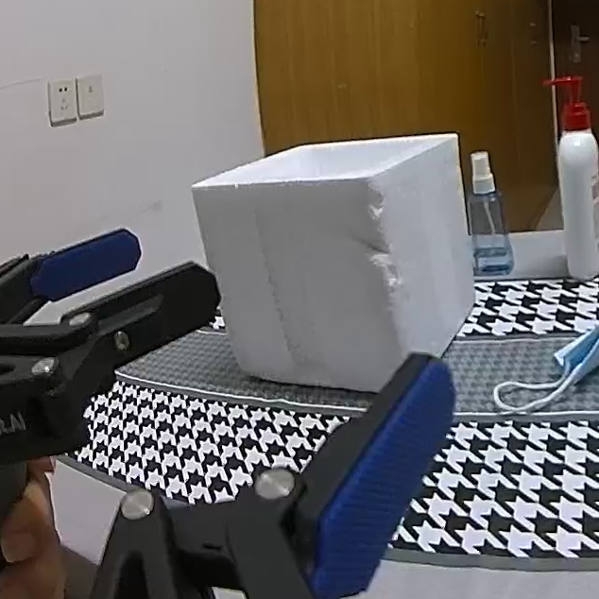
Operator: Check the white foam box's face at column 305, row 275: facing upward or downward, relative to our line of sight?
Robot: Downward.
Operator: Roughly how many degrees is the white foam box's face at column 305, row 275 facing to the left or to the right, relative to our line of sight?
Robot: To the left by 35°.
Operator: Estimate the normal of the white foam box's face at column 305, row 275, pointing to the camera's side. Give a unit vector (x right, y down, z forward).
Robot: [-0.53, 0.41, -0.74]
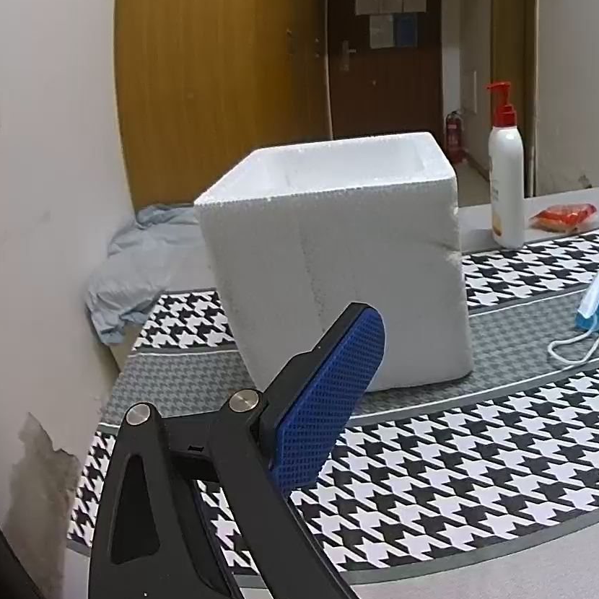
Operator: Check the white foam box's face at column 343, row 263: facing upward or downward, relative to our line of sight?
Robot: Downward.
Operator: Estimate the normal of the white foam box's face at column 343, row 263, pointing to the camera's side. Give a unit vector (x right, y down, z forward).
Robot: [-0.14, 0.50, -0.85]
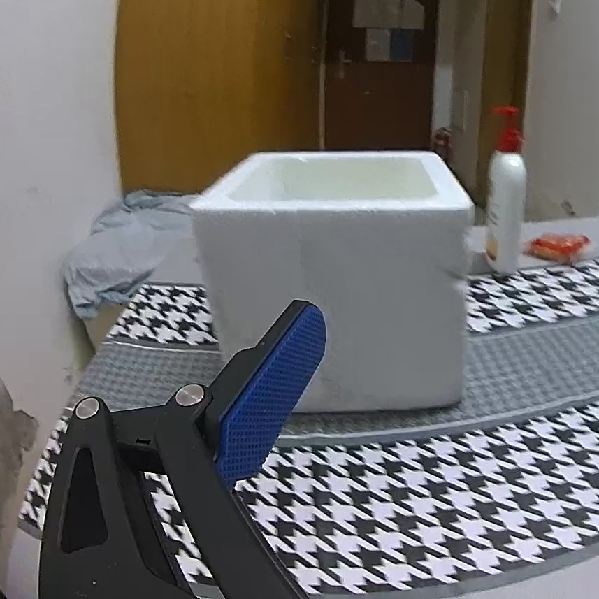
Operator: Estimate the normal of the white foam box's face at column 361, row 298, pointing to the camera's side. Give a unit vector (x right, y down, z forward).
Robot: [-0.14, 0.51, -0.85]
